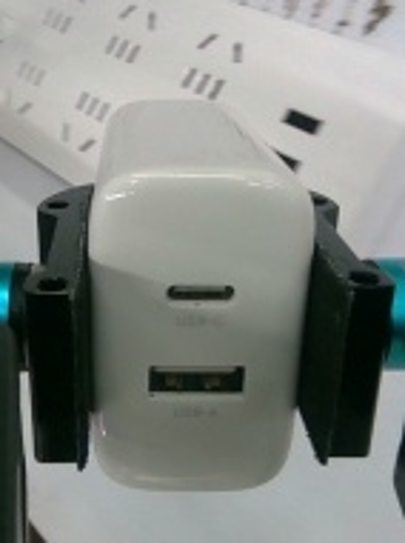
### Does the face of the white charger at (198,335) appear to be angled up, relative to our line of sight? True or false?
false

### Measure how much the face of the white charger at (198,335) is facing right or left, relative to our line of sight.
right by 8 degrees

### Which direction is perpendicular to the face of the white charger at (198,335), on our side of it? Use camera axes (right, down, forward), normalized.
x=0.13, y=0.39, z=-0.91

